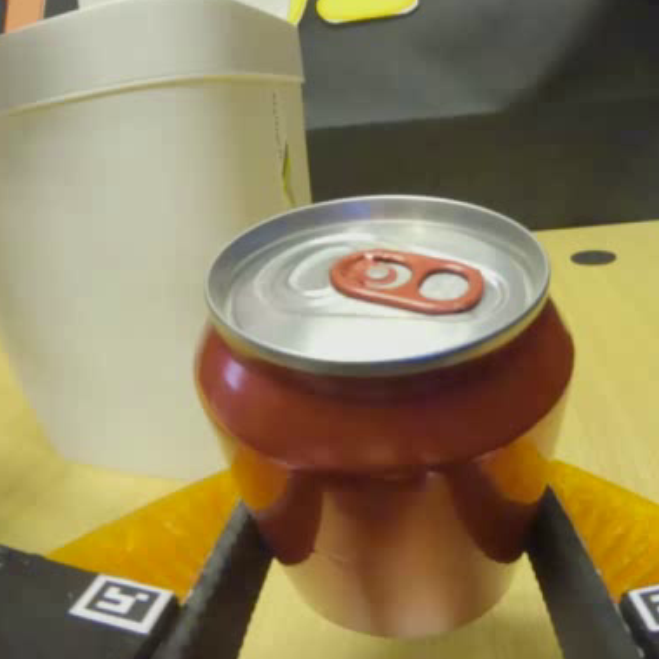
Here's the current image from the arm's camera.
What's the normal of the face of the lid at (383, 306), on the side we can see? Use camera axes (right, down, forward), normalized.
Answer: x=-0.15, y=-0.72, z=-0.67
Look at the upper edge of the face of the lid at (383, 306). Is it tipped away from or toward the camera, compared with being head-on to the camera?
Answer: away from the camera
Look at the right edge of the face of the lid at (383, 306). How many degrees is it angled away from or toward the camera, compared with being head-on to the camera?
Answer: toward the camera by 8°
